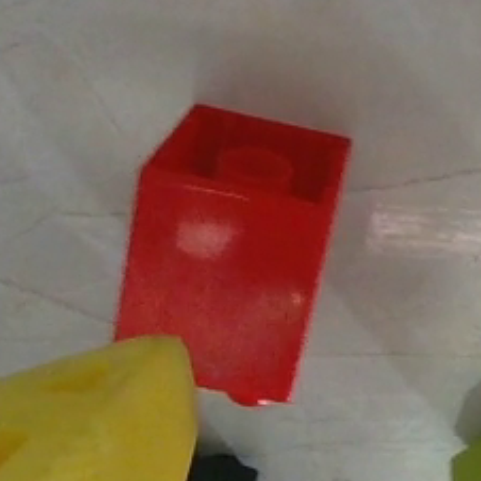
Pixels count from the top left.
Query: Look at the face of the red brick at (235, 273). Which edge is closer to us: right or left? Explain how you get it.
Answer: Normal (right, down, forward): x=-0.17, y=0.47, z=-0.87
Result: Right.
